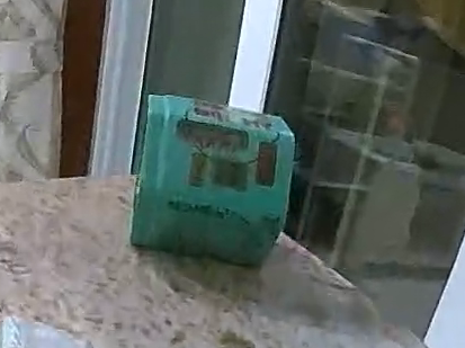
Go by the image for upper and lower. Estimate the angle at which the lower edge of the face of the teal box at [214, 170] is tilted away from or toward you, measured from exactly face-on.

toward me by 9°

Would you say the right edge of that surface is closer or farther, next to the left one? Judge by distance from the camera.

farther

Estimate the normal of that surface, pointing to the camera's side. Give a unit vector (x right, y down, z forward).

[0.19, -0.14, -0.97]

